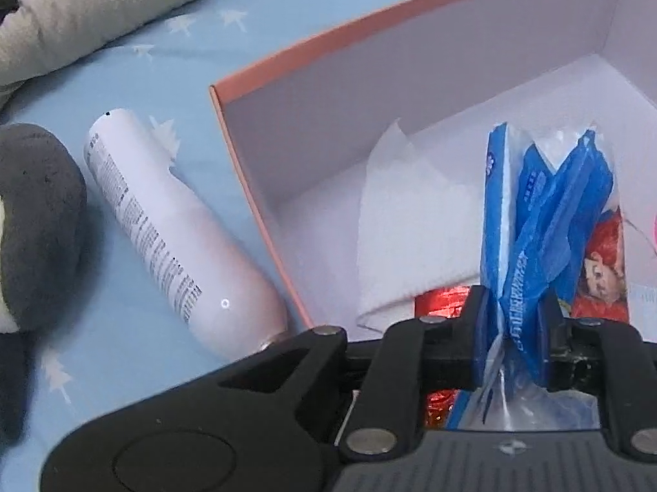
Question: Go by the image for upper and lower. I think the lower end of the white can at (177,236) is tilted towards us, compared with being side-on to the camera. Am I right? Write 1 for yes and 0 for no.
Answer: 1

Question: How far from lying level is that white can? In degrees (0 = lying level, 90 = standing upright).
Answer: 0°

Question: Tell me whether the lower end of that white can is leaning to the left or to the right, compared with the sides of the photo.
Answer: Right

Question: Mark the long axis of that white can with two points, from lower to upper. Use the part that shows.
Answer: (267,349) and (103,114)

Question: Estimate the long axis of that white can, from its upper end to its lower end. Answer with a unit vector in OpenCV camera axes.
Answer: [0.66, 0.63, -0.41]

